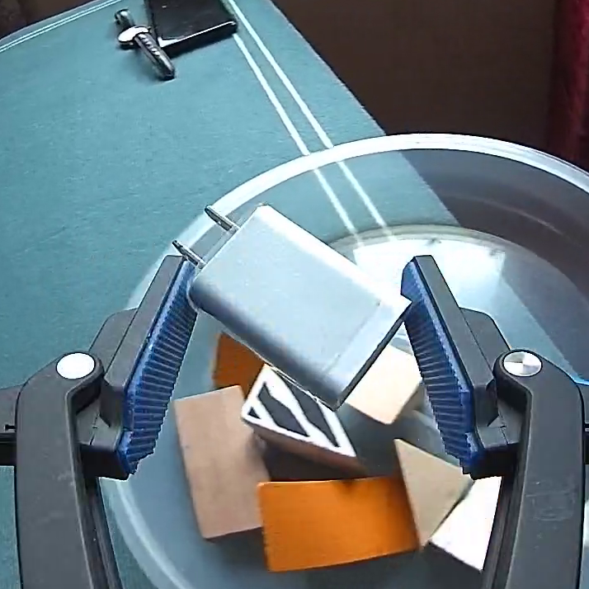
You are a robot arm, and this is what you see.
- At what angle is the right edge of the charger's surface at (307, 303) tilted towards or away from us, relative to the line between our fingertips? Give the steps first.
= Normal (right, down, forward): [-0.09, -0.38, -0.92]
Line between the fingertips: [1.00, 0.00, -0.01]
Result: 4° towards us.
